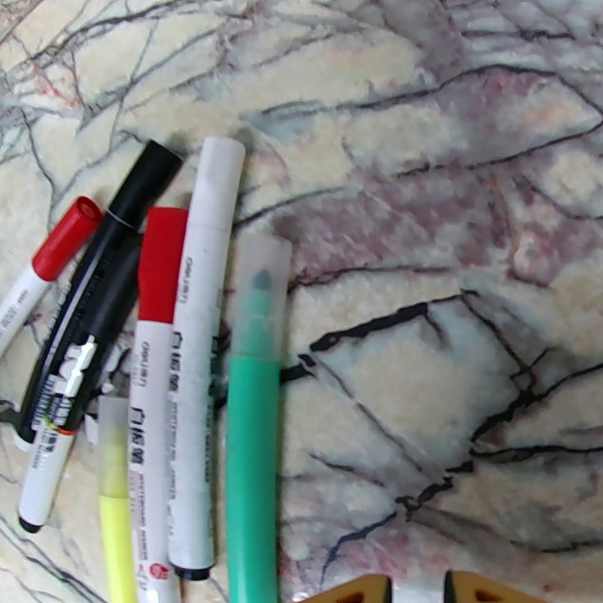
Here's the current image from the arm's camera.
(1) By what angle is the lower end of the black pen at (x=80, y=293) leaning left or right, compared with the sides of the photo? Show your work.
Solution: Ends: lower (x=20, y=446); upper (x=166, y=148)
Result: left by 26°
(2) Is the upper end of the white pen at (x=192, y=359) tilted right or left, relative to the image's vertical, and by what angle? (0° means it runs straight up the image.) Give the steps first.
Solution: Ends: upper (x=224, y=137); lower (x=195, y=580)
Result: right by 4°
